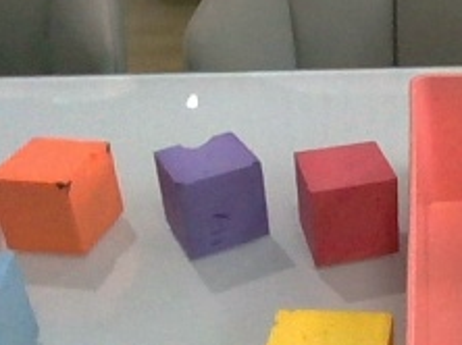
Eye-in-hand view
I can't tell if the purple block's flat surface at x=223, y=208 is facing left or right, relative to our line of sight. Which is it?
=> right
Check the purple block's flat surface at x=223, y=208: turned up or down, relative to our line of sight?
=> down
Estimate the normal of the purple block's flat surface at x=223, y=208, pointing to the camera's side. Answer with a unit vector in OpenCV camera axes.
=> (0.34, 0.43, -0.84)
